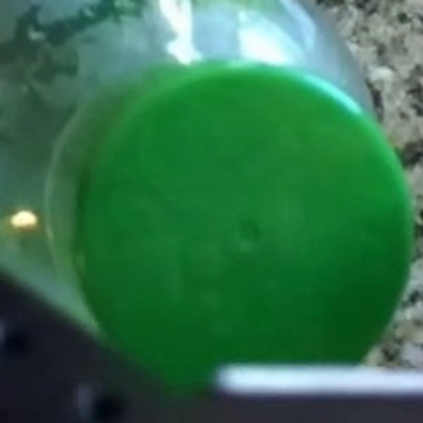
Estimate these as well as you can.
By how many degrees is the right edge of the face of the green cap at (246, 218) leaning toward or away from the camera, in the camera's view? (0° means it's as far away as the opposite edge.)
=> away by 14°
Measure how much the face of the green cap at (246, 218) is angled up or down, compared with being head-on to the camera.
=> down by 10°
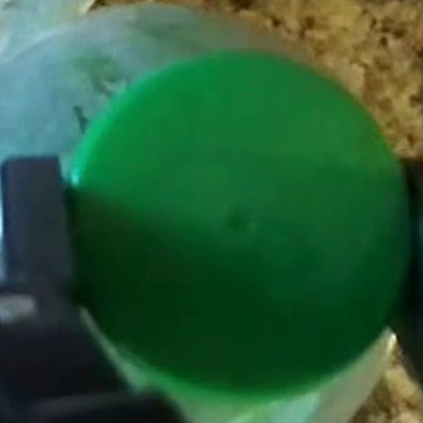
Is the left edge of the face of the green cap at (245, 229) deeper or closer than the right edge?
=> closer
